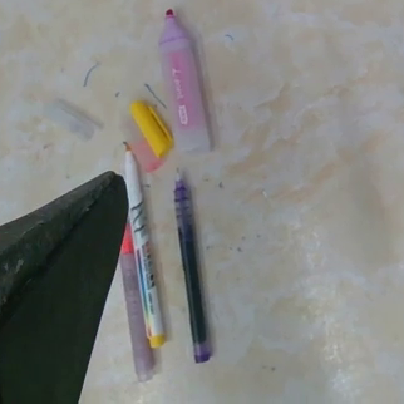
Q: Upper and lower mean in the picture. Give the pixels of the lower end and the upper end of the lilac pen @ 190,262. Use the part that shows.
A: 203,362 and 178,170
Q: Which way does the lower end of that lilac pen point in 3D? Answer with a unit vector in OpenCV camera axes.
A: x=0.14, y=0.99, z=-0.03
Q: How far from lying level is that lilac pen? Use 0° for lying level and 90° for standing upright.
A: 1°
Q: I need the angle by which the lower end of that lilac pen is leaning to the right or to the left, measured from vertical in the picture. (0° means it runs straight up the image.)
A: to the right by 7°
